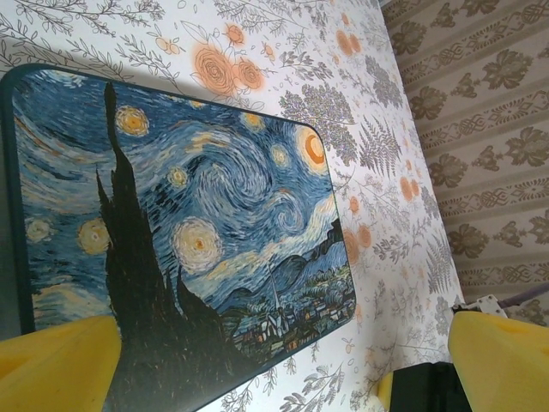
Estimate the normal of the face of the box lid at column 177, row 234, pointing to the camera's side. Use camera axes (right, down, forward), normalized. (0.71, -0.22, -0.66)
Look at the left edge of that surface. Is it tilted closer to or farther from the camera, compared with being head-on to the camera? closer
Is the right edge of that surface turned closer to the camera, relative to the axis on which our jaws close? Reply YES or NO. NO
